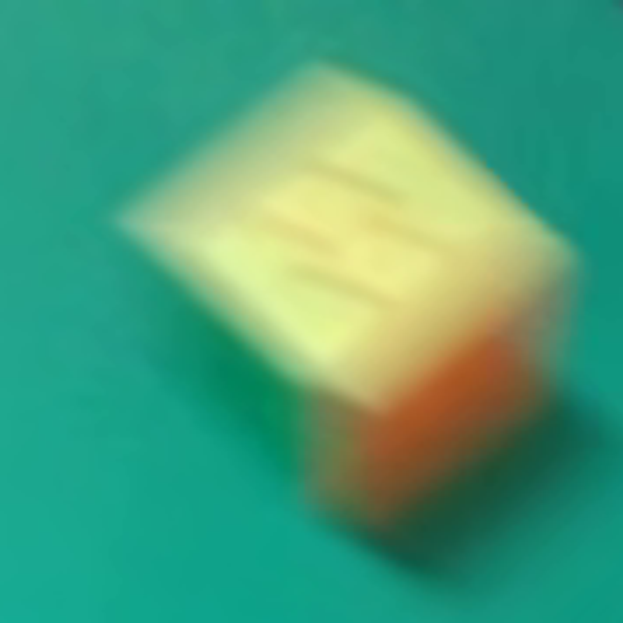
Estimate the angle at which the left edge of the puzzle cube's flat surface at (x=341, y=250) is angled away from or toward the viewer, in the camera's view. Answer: 0°
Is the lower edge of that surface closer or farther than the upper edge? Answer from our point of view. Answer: Closer
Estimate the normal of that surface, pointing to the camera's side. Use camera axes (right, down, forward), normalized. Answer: (-0.01, -0.56, -0.83)
